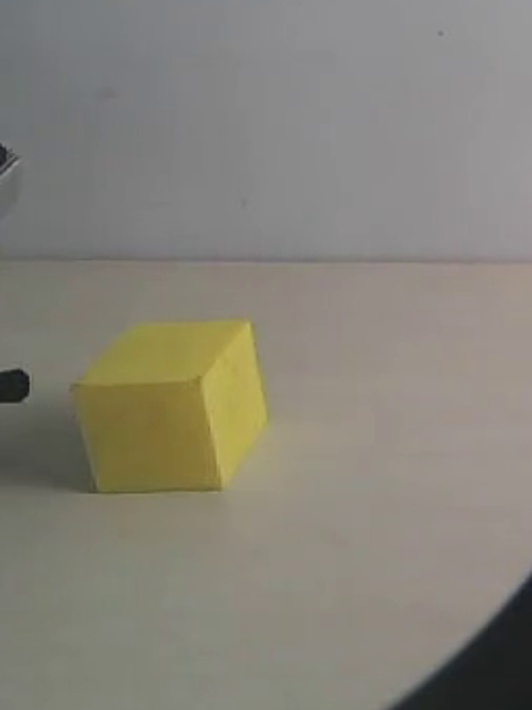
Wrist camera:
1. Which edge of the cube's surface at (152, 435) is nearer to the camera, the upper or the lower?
Upper.
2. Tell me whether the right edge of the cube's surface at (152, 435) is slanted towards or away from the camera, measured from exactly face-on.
Towards.
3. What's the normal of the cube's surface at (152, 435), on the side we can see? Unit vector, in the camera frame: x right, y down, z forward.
x=-0.36, y=0.46, z=-0.81
